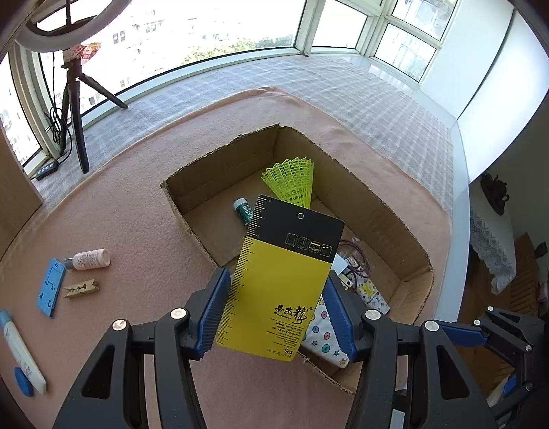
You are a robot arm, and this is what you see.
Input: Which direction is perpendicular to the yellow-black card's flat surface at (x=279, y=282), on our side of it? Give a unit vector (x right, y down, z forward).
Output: x=-0.07, y=-0.07, z=-1.00
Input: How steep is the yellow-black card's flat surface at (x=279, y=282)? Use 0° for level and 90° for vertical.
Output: 31 deg.
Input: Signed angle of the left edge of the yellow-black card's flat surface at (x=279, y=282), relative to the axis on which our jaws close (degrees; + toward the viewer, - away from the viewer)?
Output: -4
